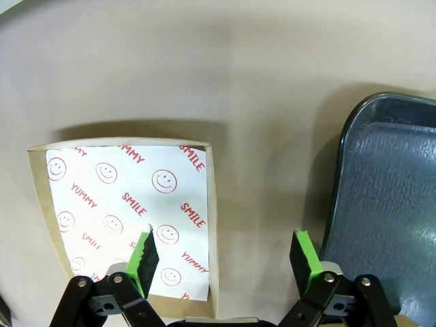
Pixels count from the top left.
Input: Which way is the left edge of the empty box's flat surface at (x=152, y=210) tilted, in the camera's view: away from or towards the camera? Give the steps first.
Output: Normal (right, down, forward): x=-0.10, y=0.33, z=-0.94
Result: Away.
